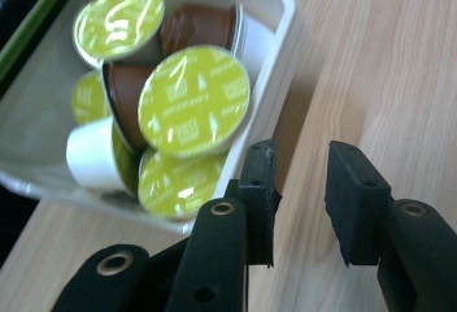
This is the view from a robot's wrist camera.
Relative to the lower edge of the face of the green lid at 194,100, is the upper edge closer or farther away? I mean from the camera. Farther away
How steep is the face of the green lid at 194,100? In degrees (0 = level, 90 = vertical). 29°
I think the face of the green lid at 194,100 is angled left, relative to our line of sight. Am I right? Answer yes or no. Yes
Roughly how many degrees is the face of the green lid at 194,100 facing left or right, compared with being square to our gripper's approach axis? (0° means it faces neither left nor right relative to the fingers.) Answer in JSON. {"direction": "left", "degrees": 11}
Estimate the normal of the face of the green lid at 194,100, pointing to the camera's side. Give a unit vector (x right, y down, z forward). (-0.33, -0.19, -0.93)
